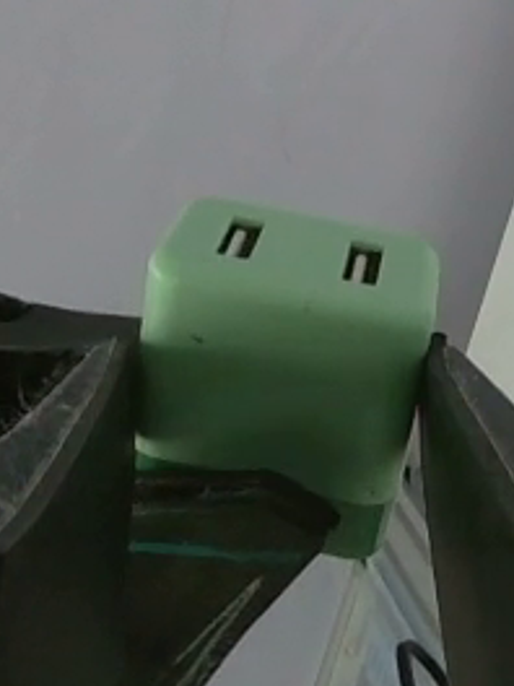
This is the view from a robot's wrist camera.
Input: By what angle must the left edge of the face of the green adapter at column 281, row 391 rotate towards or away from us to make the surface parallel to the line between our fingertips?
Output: Turn it towards us by 6°.
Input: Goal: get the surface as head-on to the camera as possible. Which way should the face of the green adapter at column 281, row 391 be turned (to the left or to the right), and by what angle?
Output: Turn it right by 7°.
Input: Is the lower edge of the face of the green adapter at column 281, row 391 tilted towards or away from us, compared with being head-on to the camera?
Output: Away.
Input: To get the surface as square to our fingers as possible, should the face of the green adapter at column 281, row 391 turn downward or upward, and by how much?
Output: Turn it down by 27°.
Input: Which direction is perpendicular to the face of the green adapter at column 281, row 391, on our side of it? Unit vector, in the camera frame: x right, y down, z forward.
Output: x=-0.13, y=0.49, z=-0.86
